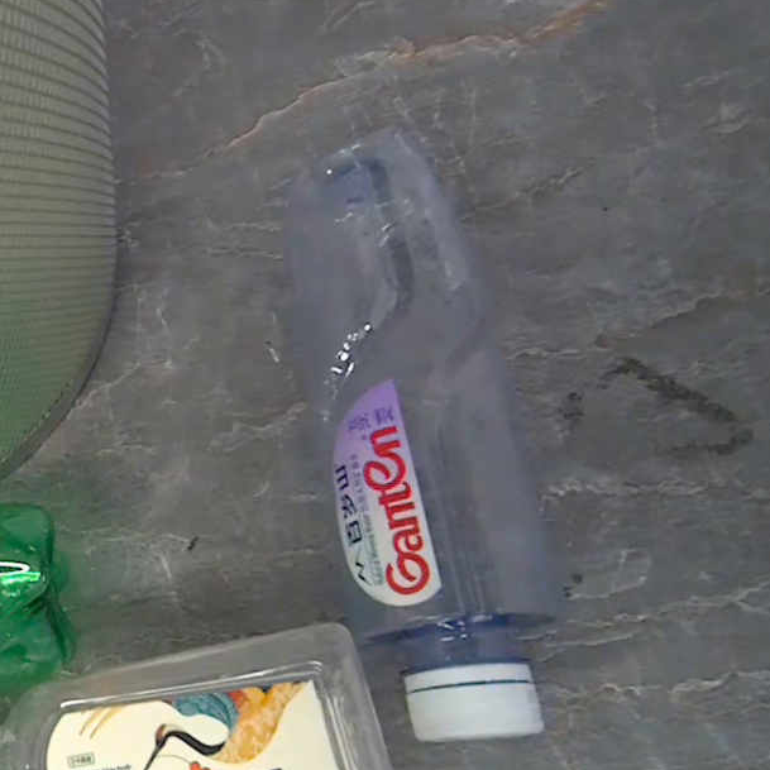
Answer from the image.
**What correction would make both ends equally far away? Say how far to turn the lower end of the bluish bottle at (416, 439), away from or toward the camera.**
turn it 20° away from the camera

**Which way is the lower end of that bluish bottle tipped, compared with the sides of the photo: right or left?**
right

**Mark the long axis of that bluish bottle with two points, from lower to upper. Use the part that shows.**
(485, 738) and (348, 147)

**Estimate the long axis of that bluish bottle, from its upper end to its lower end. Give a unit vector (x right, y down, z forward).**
x=0.22, y=0.90, z=-0.37

